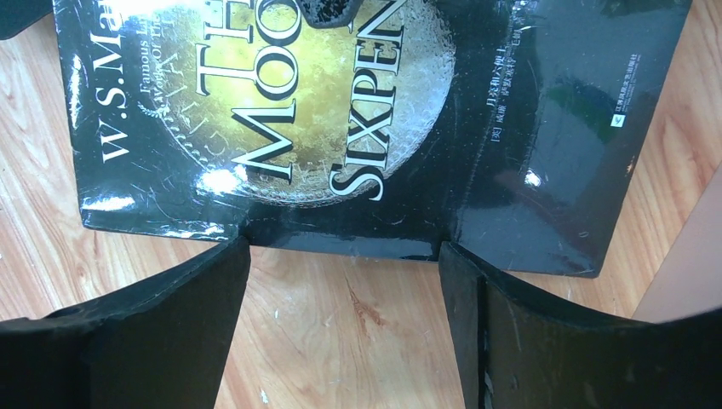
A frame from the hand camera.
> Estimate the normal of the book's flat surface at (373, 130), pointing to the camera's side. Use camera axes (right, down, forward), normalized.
(0.02, 0.31, -0.95)
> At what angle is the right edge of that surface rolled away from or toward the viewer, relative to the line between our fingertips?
Away by 1 degree
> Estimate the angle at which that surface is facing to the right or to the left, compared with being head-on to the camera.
Right by 3 degrees
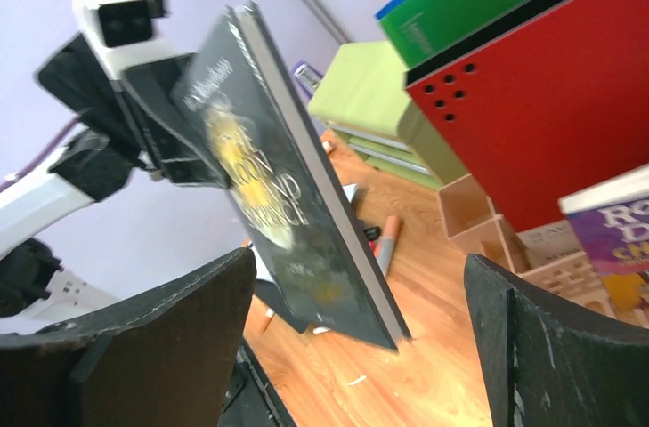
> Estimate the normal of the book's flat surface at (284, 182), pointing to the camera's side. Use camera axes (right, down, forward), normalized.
(-0.74, 0.45, -0.49)
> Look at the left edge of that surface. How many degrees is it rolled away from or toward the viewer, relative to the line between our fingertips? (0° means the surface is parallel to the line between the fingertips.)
Away by 42 degrees
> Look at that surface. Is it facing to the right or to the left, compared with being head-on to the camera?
Left
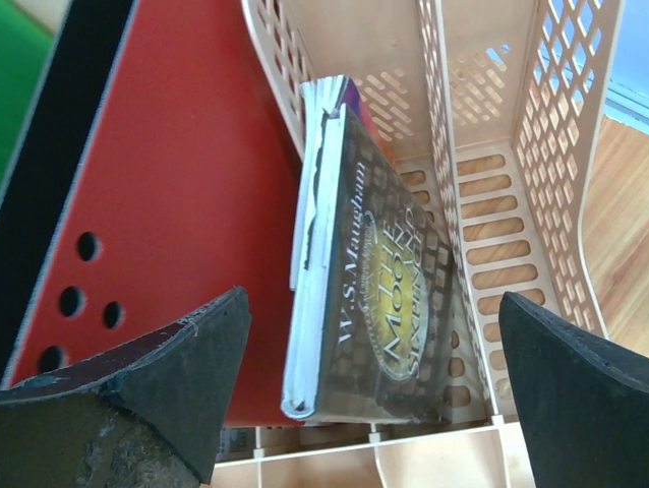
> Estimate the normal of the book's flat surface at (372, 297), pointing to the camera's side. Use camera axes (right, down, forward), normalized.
(0.86, -0.08, -0.51)
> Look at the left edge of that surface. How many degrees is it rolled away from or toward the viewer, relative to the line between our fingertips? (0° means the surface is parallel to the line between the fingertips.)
Toward by 65 degrees
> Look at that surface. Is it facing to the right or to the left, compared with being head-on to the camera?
Right
